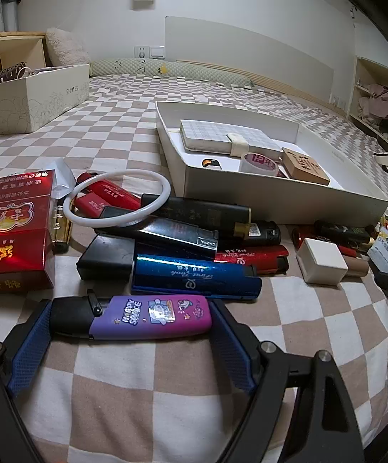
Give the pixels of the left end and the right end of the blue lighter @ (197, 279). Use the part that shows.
(133, 270) and (261, 286)
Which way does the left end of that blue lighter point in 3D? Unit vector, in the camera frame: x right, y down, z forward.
[-0.97, -0.14, -0.19]
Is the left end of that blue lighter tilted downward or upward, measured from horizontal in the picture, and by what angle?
Upward by 7 deg
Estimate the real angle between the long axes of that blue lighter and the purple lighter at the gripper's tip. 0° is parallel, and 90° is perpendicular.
13 deg
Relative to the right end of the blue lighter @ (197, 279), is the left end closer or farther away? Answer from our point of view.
Closer
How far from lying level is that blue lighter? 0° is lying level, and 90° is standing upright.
1 deg
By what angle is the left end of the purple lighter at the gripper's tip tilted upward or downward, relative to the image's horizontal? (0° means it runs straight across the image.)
Downward by 2 deg
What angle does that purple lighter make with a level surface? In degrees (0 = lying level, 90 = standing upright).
0 deg
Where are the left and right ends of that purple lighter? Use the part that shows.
(50, 319) and (210, 312)
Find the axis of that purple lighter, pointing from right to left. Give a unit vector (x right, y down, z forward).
[-0.94, 0.02, -0.34]
